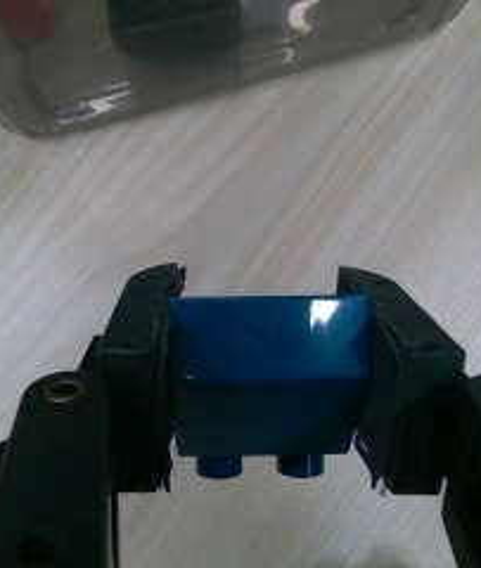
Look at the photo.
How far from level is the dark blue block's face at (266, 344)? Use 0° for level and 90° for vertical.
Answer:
5 degrees
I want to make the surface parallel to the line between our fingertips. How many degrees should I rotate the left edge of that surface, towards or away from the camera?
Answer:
0 degrees
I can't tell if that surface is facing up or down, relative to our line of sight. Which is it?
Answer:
up
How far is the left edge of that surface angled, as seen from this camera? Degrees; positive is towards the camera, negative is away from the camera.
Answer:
5
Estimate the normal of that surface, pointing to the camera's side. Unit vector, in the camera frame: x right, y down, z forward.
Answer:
(0.04, -0.32, -0.95)
